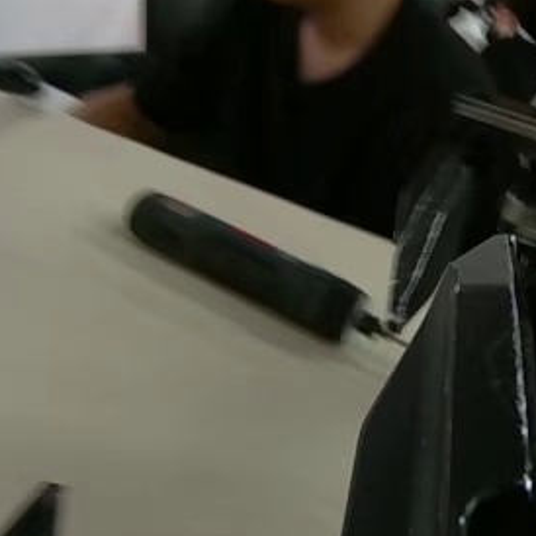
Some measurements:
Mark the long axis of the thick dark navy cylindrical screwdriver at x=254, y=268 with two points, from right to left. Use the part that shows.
x=368, y=324 and x=132, y=207
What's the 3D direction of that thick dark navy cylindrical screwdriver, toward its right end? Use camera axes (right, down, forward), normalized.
[0.85, 0.44, -0.30]
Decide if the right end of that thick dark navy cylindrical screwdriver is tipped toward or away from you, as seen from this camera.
Toward
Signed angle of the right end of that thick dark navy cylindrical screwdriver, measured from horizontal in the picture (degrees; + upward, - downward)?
-26
